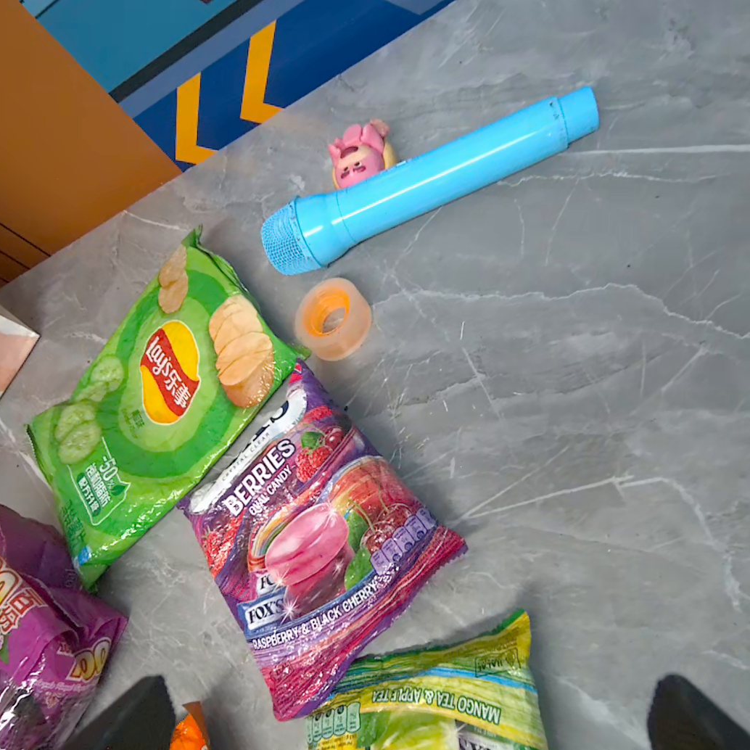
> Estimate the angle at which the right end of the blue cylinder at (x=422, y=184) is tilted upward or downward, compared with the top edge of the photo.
24° upward
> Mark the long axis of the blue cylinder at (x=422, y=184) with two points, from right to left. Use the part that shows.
(x=597, y=105) and (x=266, y=254)
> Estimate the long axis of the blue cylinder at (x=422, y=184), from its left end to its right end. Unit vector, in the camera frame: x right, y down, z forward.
x=0.92, y=-0.32, z=-0.24
